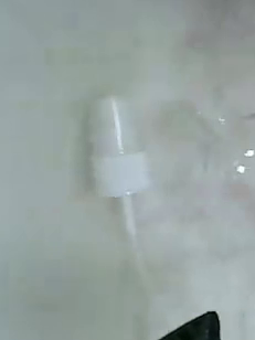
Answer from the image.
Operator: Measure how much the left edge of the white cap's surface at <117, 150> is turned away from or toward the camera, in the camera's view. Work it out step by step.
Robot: Normal (right, down, forward): [-0.26, 0.08, -0.96]
Result: 16 degrees away
